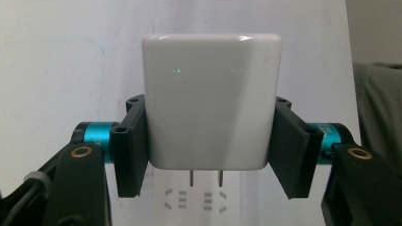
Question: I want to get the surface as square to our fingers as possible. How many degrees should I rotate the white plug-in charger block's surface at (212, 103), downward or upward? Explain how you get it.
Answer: Normal (right, down, forward): (0.02, 0.32, -0.95)
Fingers: (-0.06, -0.32, 0.95)
Result: turn it 1° upward

